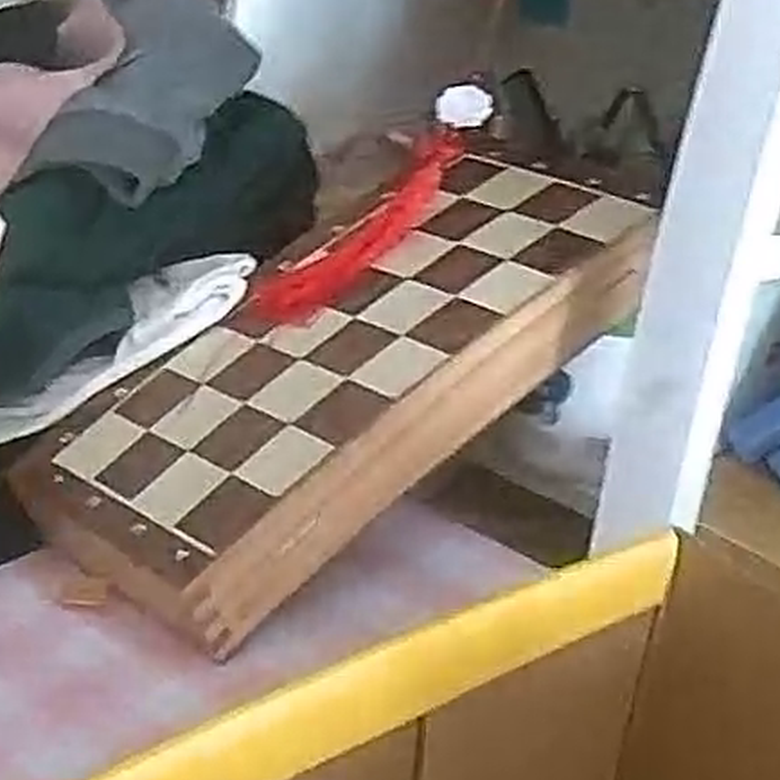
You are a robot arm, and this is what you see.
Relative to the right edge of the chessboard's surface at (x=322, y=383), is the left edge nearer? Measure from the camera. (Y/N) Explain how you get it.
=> Normal (right, down, forward): x=-0.23, y=-0.76, z=-0.61
Result: N
